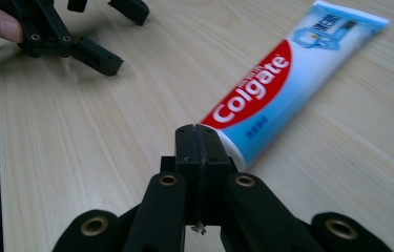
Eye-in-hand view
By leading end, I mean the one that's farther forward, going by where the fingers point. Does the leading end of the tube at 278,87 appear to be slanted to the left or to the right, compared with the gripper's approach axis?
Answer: right
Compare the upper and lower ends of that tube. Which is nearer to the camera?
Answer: lower
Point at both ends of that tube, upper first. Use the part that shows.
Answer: 359,3 and 218,149
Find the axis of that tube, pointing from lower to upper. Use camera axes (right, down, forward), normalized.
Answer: (0.66, -0.61, 0.45)
